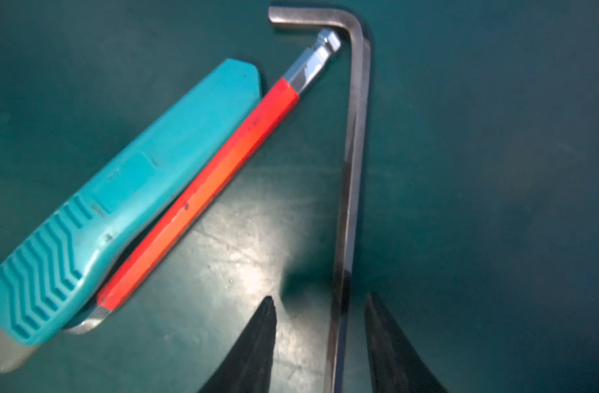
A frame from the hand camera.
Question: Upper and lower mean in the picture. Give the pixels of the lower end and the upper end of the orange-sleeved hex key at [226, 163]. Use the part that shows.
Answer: [79, 336] and [336, 33]

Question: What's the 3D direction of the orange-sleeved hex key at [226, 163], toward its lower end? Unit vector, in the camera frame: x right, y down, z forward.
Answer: [-0.68, 0.72, 0.13]

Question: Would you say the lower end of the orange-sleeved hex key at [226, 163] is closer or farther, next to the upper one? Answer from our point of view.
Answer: Farther

